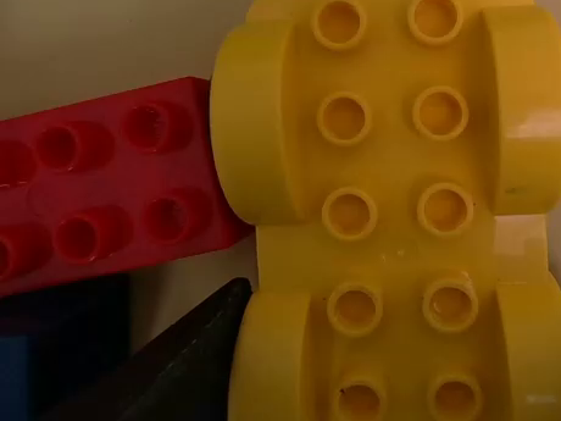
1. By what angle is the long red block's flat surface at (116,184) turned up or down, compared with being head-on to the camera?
down by 4 degrees
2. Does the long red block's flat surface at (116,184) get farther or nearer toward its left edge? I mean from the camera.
farther
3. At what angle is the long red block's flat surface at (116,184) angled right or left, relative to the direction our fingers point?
right by 1 degree
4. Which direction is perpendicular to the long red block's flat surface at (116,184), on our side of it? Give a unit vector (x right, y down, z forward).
(-0.22, 0.12, -0.97)
